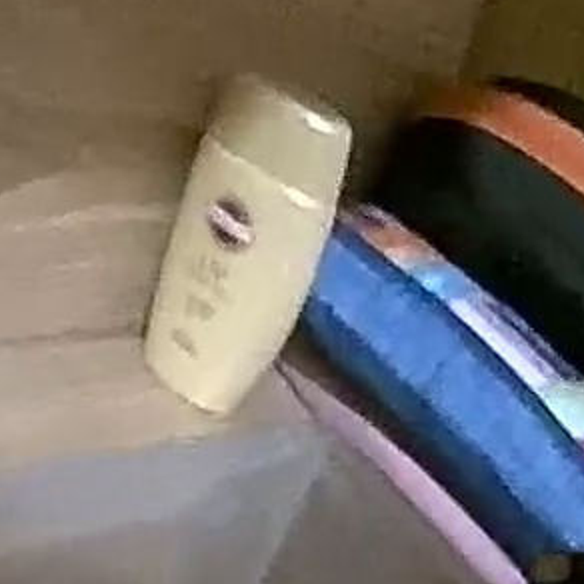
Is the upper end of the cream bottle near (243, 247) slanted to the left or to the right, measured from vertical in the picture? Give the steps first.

Ends: upper (297, 91); lower (182, 402)
Result: To the right

